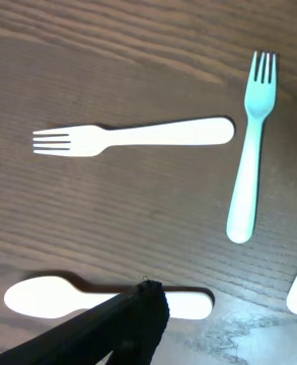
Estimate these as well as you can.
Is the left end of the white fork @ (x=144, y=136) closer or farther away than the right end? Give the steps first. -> Ends: left (x=32, y=145); right (x=233, y=129)
Axis, right to left (right, down, forward): x=-0.90, y=0.08, z=0.43
Result: farther away
